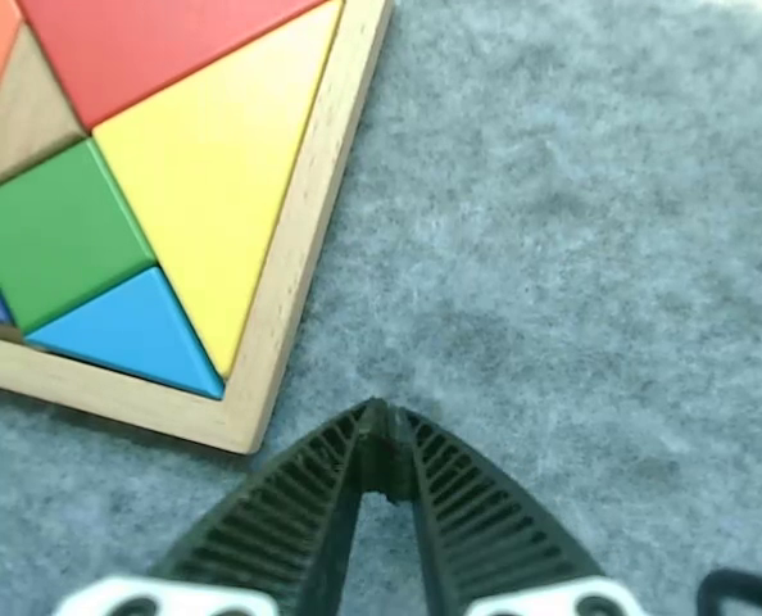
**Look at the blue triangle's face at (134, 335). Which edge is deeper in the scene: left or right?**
left

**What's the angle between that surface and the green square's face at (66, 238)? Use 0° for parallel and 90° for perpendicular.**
2 degrees

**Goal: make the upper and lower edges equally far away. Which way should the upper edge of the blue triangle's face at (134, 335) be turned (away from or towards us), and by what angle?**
turn it towards us by 4 degrees

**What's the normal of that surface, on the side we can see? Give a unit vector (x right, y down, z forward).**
[-0.08, -0.11, -0.99]

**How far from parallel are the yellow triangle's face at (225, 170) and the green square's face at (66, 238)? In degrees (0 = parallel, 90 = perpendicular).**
1 degree

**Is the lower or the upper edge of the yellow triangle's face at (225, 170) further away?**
upper

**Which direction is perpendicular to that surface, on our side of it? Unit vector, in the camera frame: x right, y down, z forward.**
[-0.06, -0.14, -0.99]

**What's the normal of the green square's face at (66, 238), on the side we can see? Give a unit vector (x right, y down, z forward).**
[-0.08, -0.13, -0.99]

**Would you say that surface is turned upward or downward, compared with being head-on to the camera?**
up

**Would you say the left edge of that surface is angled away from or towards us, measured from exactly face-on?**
away

